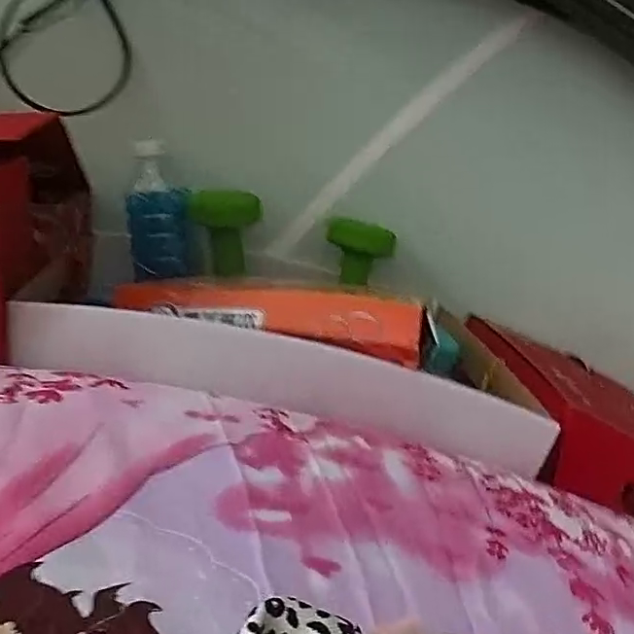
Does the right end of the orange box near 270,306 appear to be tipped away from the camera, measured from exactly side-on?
nope
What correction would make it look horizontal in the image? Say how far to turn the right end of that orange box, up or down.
turn it up by 8 deg
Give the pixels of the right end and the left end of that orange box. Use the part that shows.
424,336 and 114,293
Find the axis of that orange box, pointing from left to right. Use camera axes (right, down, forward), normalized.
(0.95, 0.14, -0.27)
